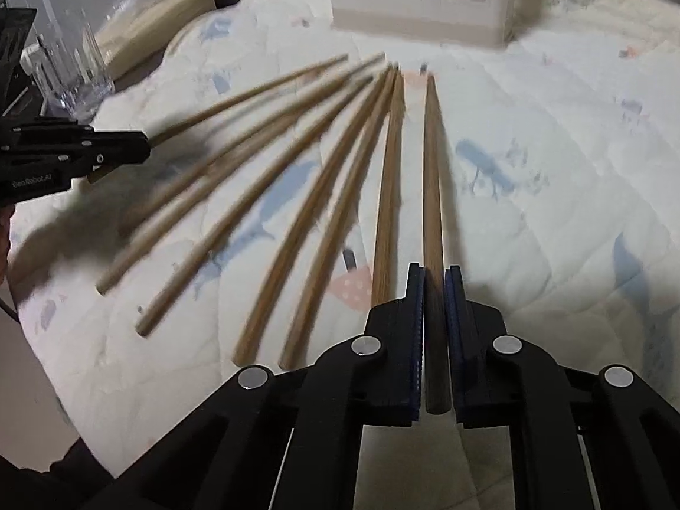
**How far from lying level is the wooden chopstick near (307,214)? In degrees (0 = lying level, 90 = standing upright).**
0 degrees

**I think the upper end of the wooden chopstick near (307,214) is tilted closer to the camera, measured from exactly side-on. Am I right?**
no

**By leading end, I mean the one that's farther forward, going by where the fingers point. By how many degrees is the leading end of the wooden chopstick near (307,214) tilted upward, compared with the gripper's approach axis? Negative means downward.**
31

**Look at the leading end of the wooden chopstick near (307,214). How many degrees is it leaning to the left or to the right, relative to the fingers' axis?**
13 degrees right

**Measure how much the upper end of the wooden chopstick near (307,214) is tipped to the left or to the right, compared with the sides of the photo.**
27 degrees right

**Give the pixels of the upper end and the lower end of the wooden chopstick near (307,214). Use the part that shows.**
(390,67) and (238,366)

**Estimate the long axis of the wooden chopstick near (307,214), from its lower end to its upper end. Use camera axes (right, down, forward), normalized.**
(0.34, -0.82, 0.46)

